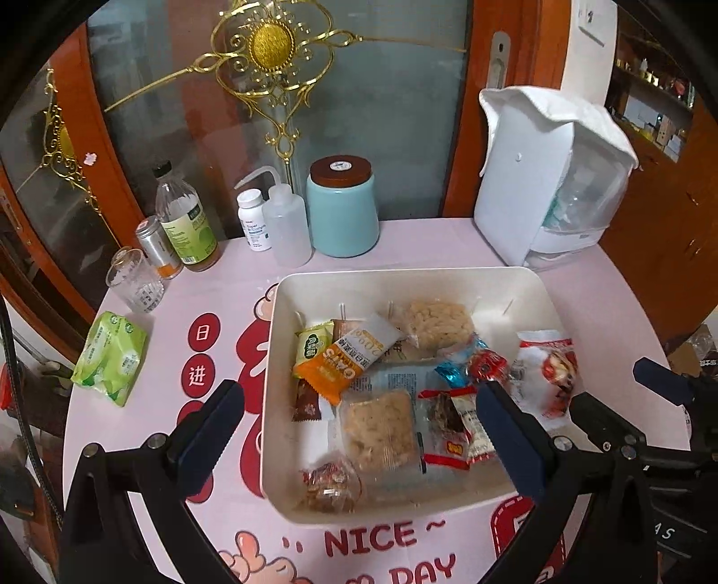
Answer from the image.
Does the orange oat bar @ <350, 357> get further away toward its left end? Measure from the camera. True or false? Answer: false
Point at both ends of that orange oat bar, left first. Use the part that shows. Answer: <307, 392> and <392, 320>
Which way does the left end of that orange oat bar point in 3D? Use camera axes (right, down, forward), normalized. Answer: x=-0.64, y=0.43, z=-0.63
